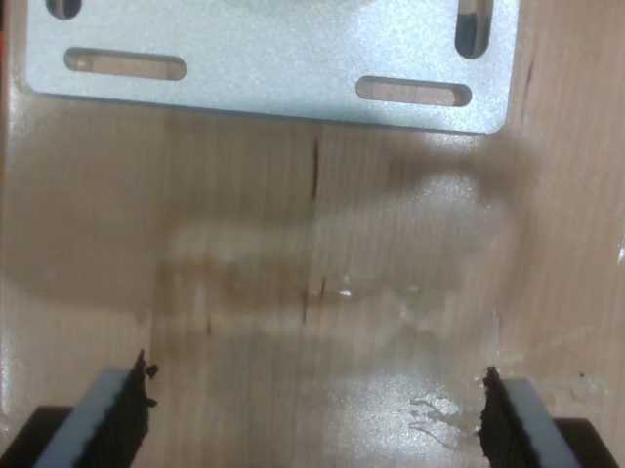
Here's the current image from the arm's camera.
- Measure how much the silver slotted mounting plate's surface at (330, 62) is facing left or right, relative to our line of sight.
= Right by 4 degrees
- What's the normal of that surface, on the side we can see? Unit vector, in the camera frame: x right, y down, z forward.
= x=0.03, y=0.20, z=-0.98
